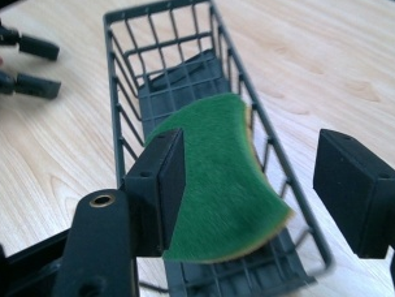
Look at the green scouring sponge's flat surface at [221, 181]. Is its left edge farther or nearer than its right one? farther
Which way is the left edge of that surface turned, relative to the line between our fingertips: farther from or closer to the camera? farther from the camera
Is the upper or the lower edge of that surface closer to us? the lower edge
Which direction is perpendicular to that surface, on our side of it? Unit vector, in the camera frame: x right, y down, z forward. x=-0.49, y=-0.37, z=-0.79
